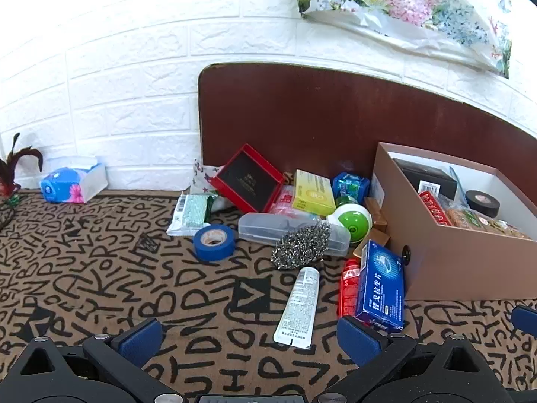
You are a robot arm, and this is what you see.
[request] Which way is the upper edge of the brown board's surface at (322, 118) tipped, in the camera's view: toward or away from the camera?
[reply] toward the camera
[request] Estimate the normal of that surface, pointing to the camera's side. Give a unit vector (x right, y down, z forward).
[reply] (-0.10, 0.43, -0.90)
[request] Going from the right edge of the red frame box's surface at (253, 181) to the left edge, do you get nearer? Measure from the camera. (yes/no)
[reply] yes
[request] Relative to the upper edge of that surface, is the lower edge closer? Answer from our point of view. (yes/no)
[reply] yes
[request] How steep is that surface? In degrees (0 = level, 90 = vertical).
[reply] 41°
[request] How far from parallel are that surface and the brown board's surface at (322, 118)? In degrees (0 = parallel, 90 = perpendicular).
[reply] 77°
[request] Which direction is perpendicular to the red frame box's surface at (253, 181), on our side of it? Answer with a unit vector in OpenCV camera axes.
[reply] (0.64, -0.52, -0.56)
